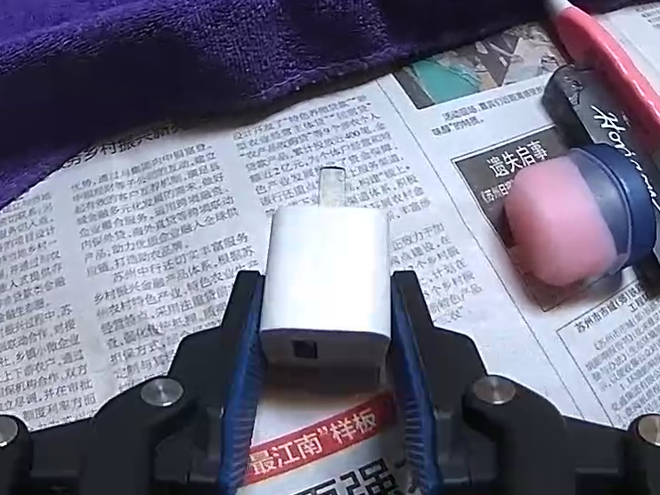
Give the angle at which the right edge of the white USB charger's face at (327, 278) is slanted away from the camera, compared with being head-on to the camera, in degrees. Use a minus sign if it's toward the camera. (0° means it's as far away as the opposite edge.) -1
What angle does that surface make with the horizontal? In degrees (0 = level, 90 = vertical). 6 degrees
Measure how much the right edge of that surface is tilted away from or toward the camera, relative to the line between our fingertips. 2 degrees toward
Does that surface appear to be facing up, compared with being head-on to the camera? yep
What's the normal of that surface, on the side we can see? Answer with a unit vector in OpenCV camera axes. [-0.02, -0.49, -0.87]
